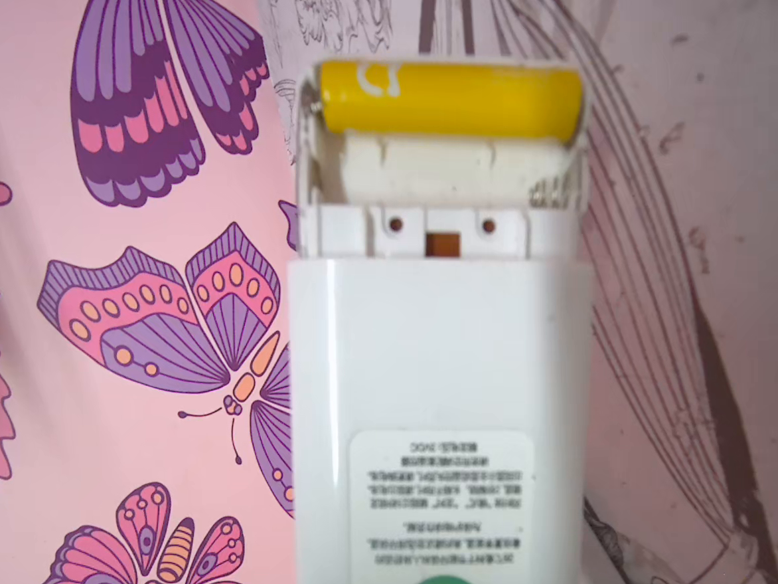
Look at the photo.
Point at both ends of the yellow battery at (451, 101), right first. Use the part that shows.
(582, 110) and (319, 92)
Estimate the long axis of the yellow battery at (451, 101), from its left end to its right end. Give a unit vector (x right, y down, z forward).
[1.00, 0.03, -0.07]
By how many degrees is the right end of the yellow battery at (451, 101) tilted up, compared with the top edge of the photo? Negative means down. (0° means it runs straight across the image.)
-4
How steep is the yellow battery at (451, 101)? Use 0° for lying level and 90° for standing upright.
61°
